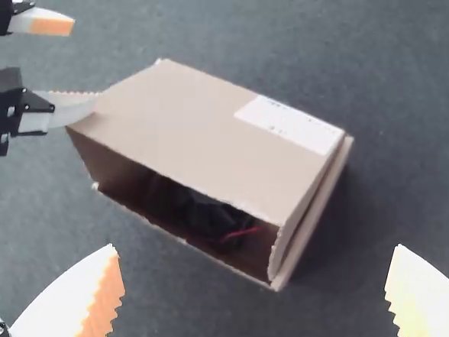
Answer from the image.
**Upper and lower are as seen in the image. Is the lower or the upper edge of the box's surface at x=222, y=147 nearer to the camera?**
the lower edge

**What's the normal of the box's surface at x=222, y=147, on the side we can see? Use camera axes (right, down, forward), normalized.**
(0.08, -0.74, -0.67)

